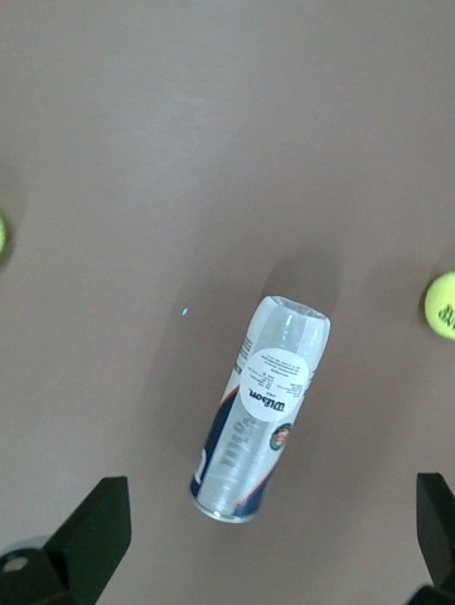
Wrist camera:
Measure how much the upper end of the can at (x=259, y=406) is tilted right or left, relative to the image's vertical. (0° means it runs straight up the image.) 21 degrees right
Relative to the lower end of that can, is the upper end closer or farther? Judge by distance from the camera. Closer
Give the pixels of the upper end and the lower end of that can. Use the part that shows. (x=298, y=302) and (x=216, y=519)
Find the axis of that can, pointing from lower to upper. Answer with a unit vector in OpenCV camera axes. x=0.33, y=-0.93, z=-0.17
